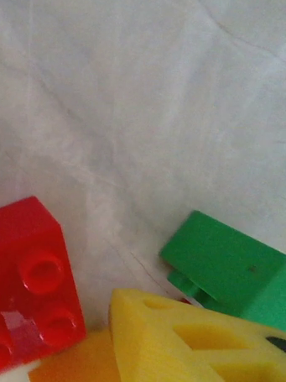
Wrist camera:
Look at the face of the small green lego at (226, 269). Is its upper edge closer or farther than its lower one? farther
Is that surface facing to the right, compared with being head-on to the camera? nope
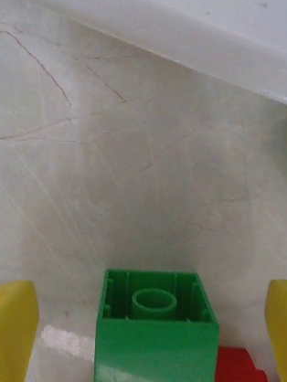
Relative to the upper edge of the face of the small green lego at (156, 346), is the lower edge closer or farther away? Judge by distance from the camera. farther away
